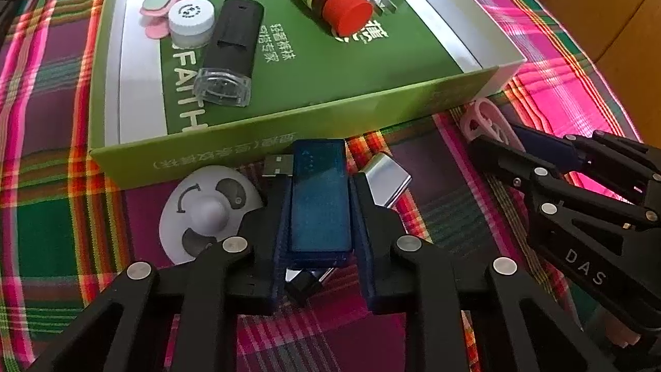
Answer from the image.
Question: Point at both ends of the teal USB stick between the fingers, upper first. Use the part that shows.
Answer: (320, 139) and (318, 270)

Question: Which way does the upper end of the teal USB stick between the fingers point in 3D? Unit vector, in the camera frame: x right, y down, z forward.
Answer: x=-0.01, y=-0.85, z=0.53

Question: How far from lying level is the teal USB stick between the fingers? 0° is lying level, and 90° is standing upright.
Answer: 10°

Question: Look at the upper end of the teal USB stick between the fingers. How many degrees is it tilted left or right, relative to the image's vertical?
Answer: 1° right

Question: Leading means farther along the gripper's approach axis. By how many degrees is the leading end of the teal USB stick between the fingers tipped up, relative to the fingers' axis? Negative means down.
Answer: 27

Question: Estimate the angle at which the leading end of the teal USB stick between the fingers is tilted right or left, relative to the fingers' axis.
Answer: 2° right

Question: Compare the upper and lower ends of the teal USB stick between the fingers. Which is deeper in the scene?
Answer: upper

